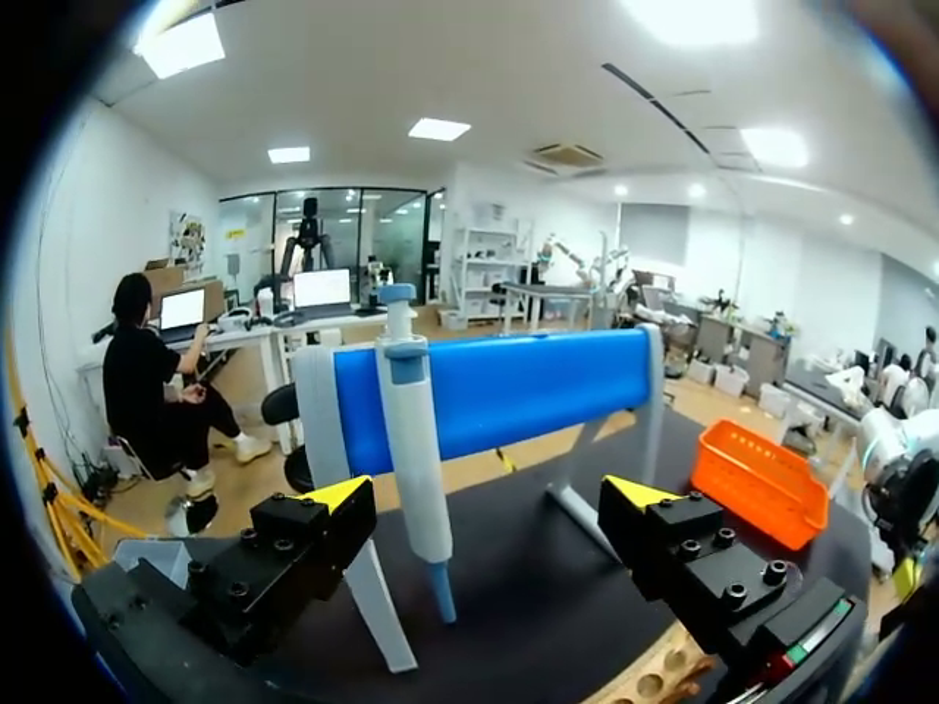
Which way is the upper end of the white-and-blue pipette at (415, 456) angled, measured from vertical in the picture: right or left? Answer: Left.
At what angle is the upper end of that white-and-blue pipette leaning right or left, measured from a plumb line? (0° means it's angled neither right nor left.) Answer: 6° left.
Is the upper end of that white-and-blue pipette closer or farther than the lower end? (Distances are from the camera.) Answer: Closer.
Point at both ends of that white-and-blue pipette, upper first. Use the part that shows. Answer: (396, 285) and (452, 622)
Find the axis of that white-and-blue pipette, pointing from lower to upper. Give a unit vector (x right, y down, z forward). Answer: (-0.08, -0.99, -0.11)
